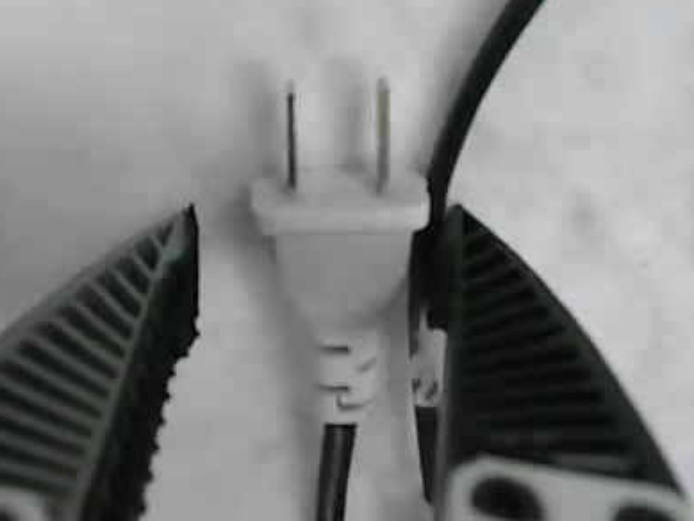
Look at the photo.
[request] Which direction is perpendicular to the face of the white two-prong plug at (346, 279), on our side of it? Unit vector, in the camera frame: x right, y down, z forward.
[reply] (0.06, 0.60, -0.80)
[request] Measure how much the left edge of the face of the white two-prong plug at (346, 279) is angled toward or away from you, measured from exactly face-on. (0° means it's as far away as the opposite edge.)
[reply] 5° toward me
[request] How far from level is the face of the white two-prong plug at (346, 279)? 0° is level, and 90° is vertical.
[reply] 5°
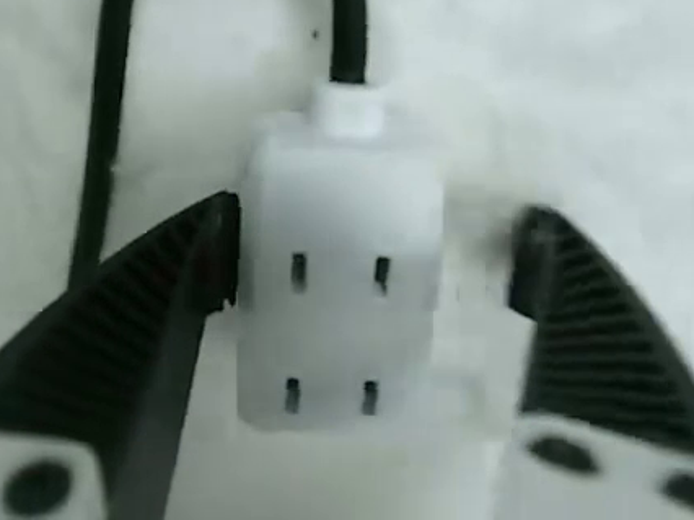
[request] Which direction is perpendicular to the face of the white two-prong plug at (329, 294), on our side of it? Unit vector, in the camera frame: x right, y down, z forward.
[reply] (0.00, 0.42, -0.91)
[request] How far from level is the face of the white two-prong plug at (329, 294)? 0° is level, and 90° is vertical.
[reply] 11°
